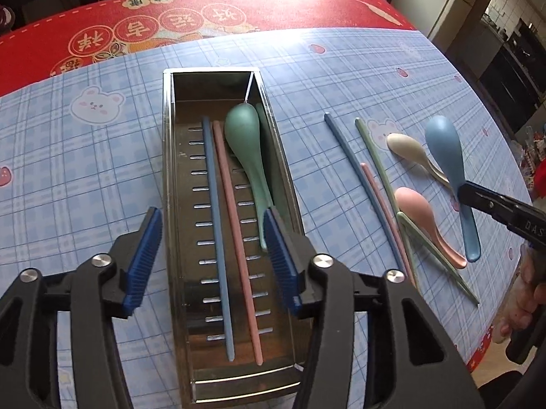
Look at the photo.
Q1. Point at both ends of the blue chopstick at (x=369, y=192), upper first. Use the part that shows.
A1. (x=325, y=113) and (x=404, y=275)

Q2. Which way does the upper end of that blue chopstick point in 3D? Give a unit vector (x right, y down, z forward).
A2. [-0.38, -0.90, 0.21]

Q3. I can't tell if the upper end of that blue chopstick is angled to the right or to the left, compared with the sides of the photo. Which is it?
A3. left

